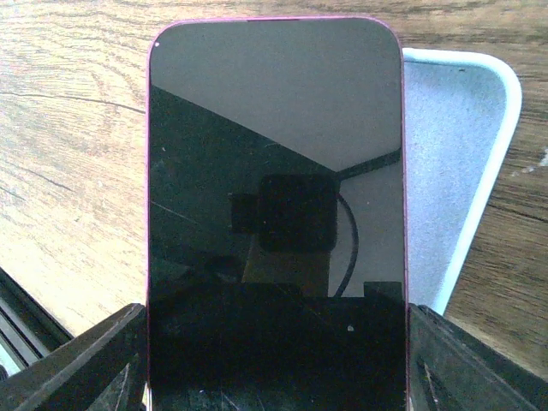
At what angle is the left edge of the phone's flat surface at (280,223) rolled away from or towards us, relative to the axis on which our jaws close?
away by 2°

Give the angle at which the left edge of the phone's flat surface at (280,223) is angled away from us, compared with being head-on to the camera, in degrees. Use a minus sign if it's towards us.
2

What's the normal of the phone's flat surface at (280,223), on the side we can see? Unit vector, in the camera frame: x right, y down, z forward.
[-0.05, -0.03, -1.00]

